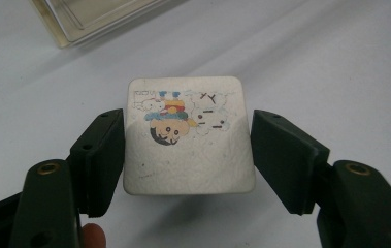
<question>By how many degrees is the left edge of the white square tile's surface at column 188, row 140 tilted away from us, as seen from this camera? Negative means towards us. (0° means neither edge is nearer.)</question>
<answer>-3</answer>
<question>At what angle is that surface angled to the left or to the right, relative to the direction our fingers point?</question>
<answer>to the left by 1°</answer>
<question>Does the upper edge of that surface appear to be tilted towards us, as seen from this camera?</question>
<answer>nope</answer>
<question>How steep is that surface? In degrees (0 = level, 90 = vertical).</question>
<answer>10°</answer>
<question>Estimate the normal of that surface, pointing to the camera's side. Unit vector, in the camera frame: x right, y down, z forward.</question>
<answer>x=0.08, y=-0.27, z=-0.96</answer>
